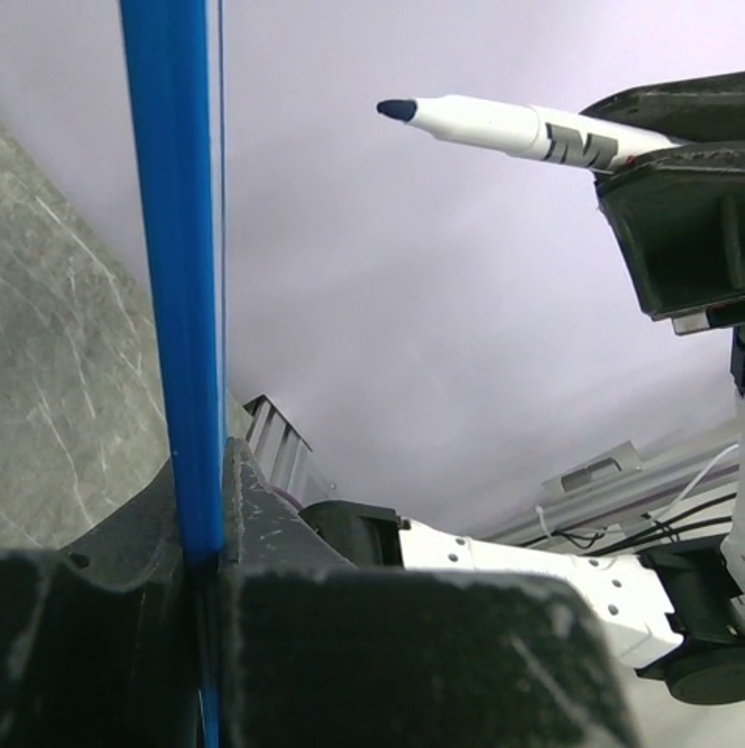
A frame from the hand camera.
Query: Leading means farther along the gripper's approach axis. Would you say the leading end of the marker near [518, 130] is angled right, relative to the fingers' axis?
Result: Yes.
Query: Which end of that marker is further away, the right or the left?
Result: The right end.
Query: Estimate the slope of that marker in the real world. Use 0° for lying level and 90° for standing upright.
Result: 31°.
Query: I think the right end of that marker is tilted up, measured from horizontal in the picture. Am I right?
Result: No.
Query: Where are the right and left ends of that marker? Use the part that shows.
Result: [678, 159] and [378, 104]
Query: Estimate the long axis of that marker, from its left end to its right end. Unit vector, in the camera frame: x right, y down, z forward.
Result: x=0.81, y=-0.04, z=0.59
